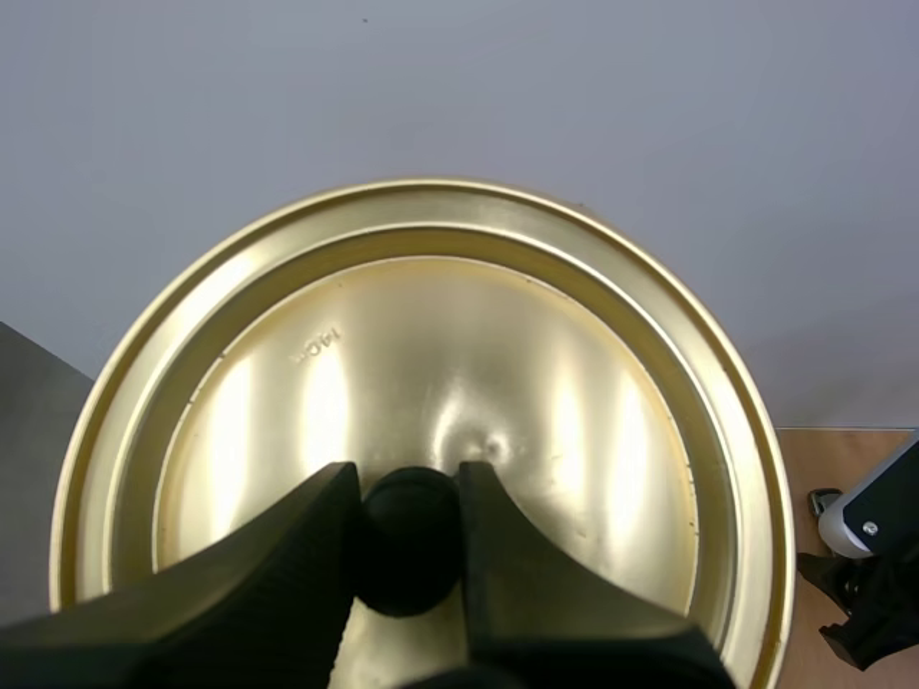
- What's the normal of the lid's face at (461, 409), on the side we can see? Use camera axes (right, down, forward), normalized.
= x=-0.04, y=-0.17, z=-0.98
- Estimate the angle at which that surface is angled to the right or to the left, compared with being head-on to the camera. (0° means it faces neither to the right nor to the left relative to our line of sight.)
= 2° left
